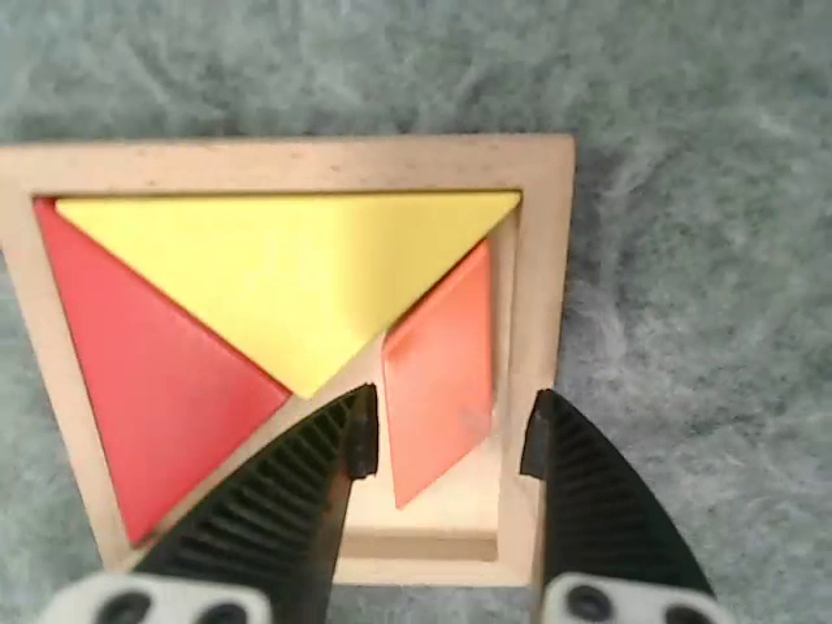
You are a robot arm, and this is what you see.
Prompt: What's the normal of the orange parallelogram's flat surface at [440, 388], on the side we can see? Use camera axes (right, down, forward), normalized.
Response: x=-0.02, y=0.43, z=-0.90

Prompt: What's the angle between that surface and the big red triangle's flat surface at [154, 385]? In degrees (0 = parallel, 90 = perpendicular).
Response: 2°.

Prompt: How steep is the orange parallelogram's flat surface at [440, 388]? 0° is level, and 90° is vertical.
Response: 2°.

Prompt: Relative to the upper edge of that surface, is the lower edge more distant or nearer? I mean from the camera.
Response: More distant.

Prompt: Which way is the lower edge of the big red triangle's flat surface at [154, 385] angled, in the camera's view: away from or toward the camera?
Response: Away.

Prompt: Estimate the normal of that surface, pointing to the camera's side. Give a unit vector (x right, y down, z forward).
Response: x=-0.05, y=0.41, z=-0.91

